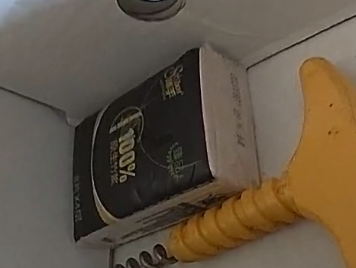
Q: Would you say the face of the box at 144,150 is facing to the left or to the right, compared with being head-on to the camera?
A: left
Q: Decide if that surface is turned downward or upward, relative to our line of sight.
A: up
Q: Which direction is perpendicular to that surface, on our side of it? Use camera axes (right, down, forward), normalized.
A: (-0.70, -0.27, -0.67)
